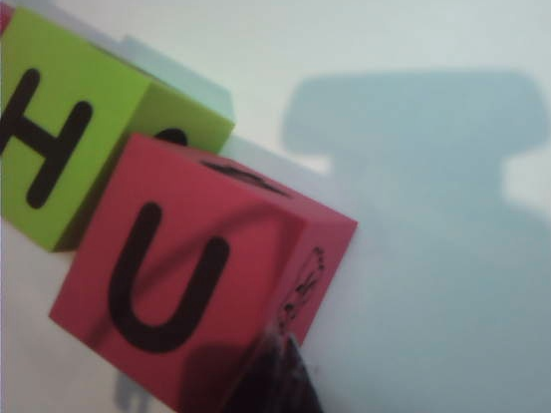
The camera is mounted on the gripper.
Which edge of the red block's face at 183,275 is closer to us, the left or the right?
Right.
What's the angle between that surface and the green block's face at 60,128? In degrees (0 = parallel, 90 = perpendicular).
1°.
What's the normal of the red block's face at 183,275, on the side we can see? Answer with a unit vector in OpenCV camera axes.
(-0.36, -0.07, -0.93)
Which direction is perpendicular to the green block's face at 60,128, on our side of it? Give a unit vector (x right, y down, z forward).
(-0.35, -0.09, -0.93)
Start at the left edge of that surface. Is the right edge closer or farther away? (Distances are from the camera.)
Closer.
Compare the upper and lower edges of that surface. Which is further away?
Upper.
